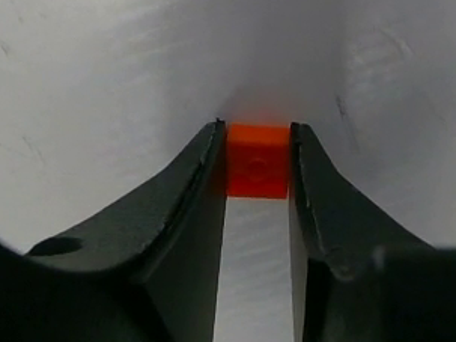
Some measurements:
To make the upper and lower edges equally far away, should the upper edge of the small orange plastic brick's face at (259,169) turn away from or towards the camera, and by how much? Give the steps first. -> Normal (right, down, forward): x=0.00, y=0.49, z=-0.87
Result: Turn it 29° away from the camera
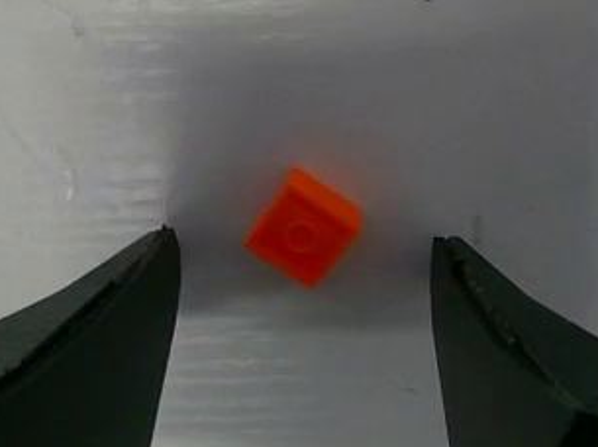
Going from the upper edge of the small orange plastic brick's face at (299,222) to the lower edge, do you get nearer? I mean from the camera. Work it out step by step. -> Normal (right, down, forward): x=-0.11, y=0.44, z=-0.89
Result: No
